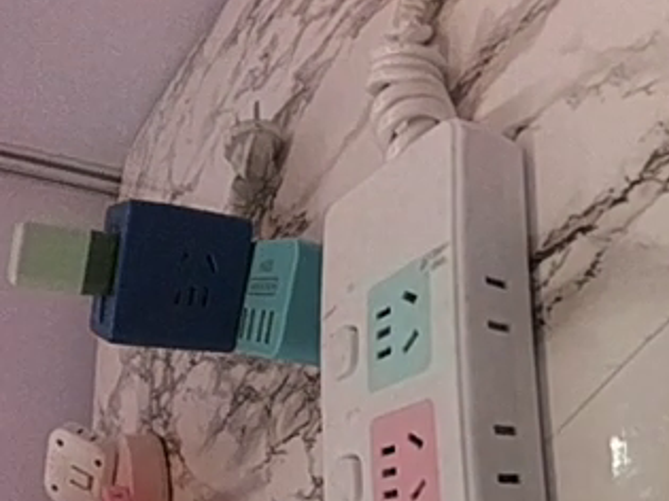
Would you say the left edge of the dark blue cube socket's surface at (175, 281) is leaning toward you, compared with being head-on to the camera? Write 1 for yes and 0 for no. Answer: 1
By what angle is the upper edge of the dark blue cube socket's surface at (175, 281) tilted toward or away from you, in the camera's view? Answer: 2 deg toward me.
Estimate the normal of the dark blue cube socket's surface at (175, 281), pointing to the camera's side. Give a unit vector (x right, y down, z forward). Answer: x=0.46, y=0.01, z=-0.89
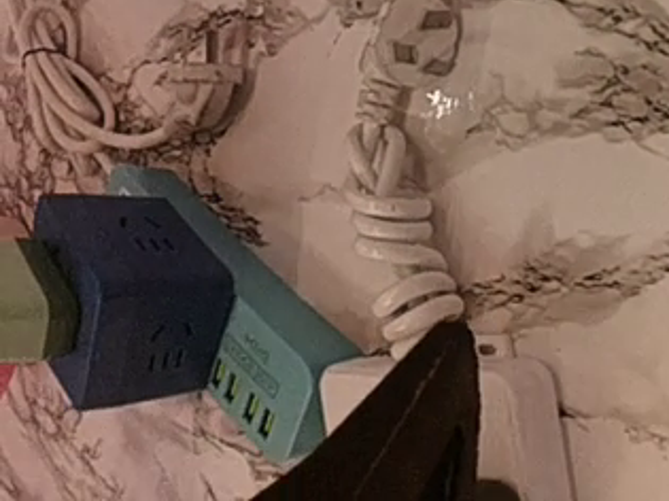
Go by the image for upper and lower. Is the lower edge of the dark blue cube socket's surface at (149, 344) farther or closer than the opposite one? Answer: Farther.
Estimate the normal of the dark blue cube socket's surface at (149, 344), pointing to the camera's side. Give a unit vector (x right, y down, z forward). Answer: x=0.64, y=0.52, z=-0.57
